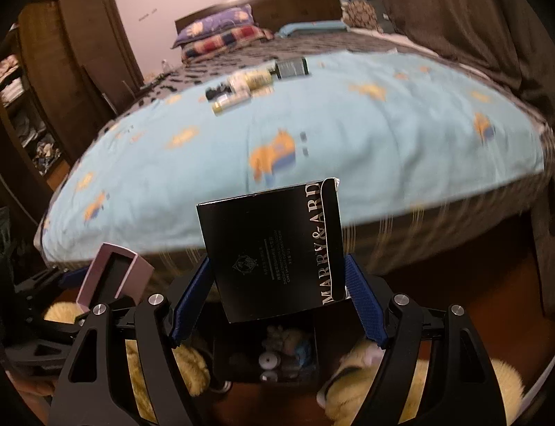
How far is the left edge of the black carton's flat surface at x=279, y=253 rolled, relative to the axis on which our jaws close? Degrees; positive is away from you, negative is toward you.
1

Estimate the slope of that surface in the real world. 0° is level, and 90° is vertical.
45°

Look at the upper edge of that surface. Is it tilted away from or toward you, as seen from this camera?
Toward

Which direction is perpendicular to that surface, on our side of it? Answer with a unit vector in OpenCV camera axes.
(-0.02, 0.08, -1.00)

